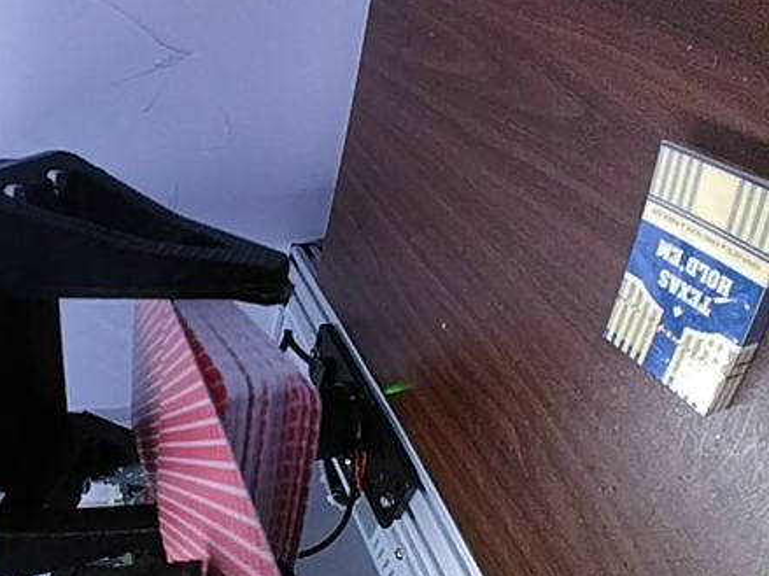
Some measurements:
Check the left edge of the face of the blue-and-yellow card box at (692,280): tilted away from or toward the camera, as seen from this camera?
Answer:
Away.
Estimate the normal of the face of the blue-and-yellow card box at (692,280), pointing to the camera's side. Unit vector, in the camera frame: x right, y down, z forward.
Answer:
(-0.87, 0.06, -0.49)
